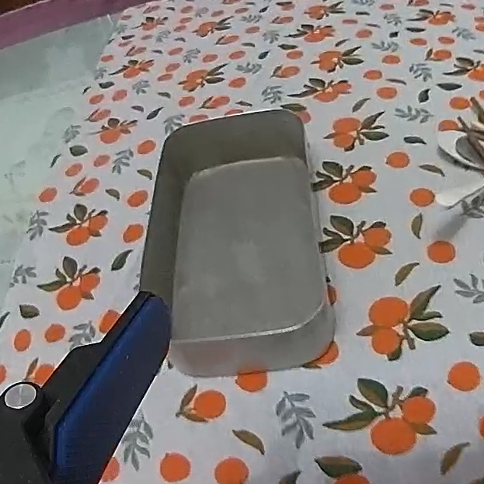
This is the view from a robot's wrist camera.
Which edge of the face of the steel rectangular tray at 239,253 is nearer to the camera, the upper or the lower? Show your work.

Normal (right, down, forward): (-0.23, -0.60, -0.77)
Result: Lower

